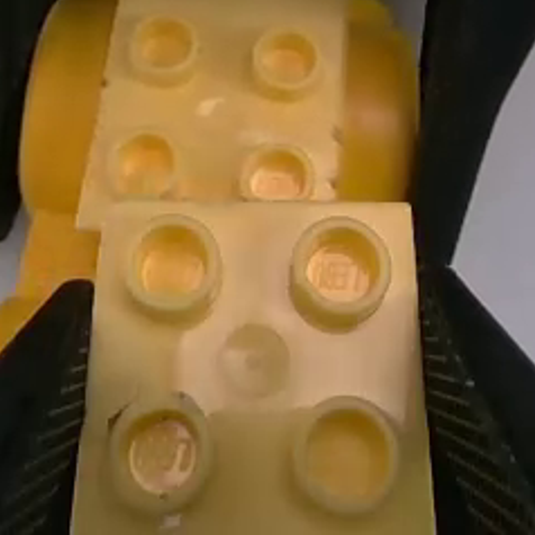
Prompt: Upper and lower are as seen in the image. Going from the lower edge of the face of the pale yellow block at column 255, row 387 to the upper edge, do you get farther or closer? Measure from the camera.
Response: farther

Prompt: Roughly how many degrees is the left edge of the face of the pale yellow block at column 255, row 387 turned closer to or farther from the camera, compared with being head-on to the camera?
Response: farther from the camera by 1°

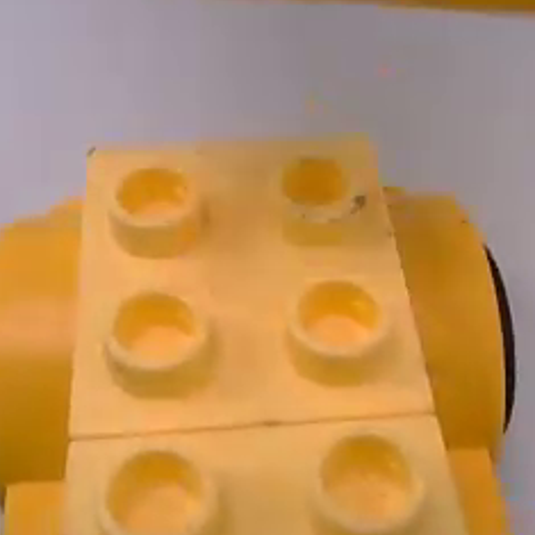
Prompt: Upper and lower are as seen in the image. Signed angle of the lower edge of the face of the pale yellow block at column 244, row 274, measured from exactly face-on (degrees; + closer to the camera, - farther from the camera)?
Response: 38

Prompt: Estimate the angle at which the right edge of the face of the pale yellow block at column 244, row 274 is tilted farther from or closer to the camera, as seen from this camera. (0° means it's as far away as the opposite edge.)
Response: closer to the camera by 2°

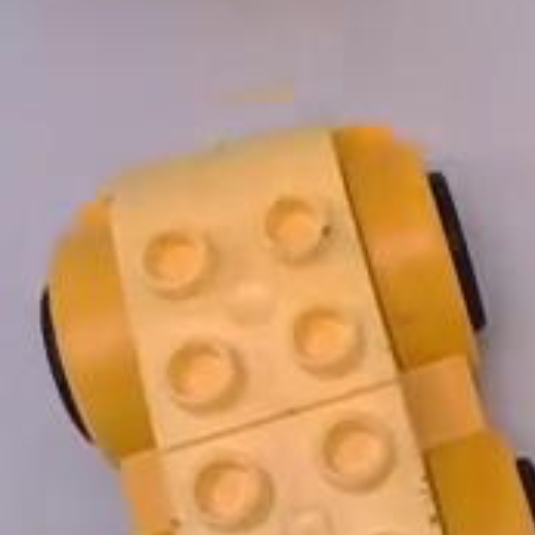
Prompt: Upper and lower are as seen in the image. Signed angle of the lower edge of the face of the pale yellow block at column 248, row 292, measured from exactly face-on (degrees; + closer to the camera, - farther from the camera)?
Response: 18

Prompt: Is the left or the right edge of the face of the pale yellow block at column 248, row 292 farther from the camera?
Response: the left edge

